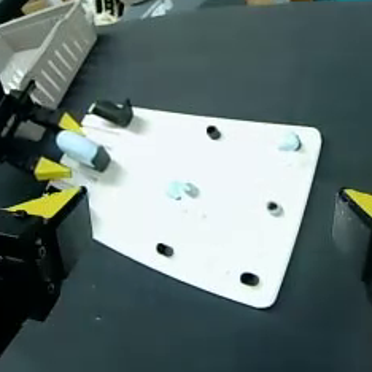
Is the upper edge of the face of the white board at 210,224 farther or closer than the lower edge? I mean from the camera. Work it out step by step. Normal (right, down, forward): (-0.45, -0.37, -0.81)
Result: farther
